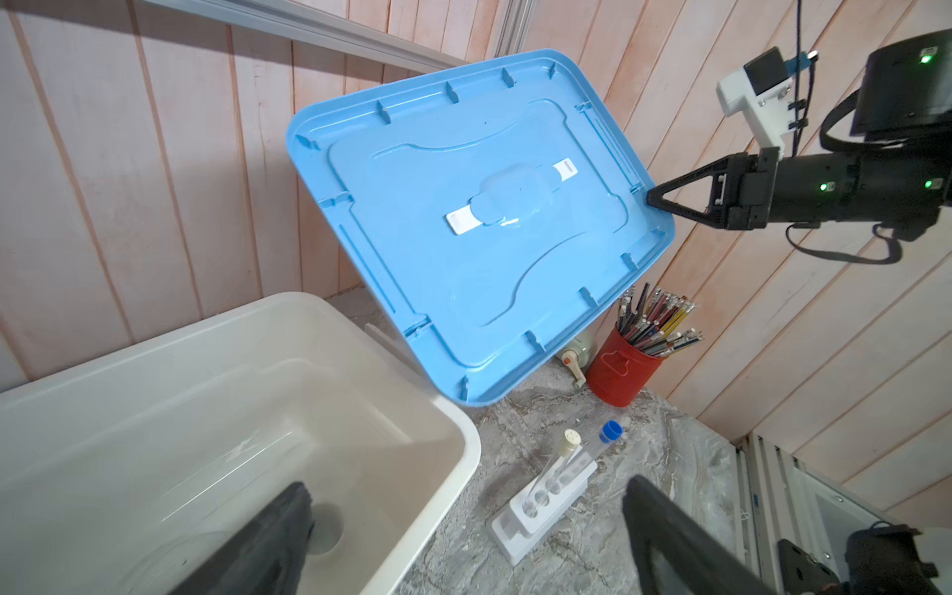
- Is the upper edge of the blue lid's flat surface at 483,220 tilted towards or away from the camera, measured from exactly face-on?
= away
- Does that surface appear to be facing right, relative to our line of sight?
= yes
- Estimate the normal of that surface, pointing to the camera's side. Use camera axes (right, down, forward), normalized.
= (0.37, -0.35, -0.86)
